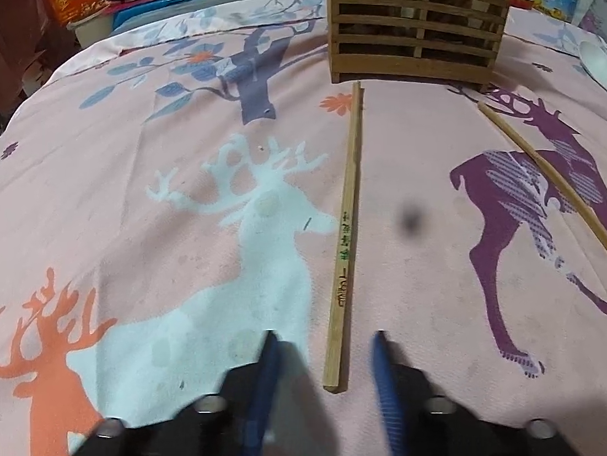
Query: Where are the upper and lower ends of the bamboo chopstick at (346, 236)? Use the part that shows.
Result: (358, 81) and (331, 391)
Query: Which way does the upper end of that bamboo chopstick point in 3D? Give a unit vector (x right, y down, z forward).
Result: x=0.14, y=-0.78, z=0.61
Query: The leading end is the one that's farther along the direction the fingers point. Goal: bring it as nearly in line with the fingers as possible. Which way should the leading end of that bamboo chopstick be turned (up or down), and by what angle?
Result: turn it 41° down
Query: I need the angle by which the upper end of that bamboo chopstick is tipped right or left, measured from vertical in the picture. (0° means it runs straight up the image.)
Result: 5° right
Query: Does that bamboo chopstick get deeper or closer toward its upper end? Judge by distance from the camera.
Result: deeper
